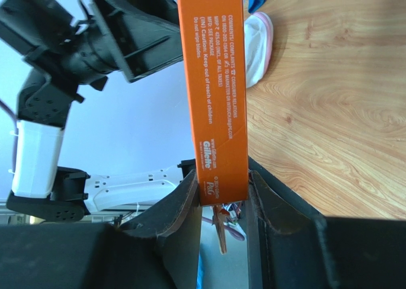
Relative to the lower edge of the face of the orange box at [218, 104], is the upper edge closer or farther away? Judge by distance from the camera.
Closer
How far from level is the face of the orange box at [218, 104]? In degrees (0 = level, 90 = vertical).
72°
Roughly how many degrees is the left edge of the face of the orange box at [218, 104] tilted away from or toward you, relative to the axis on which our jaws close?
4° toward
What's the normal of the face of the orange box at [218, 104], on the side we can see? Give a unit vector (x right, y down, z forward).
x=-0.01, y=0.38, z=-0.92
